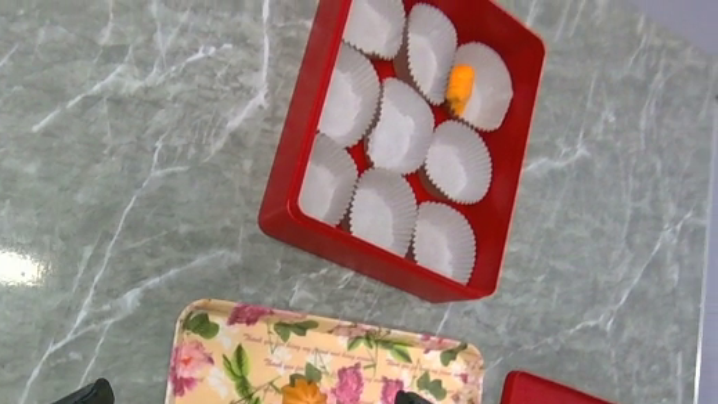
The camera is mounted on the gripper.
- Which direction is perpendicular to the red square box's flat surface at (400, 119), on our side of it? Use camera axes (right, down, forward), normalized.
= [0.50, -0.18, -0.85]
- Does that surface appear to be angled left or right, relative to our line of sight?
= Right
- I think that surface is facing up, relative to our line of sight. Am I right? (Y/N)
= Y
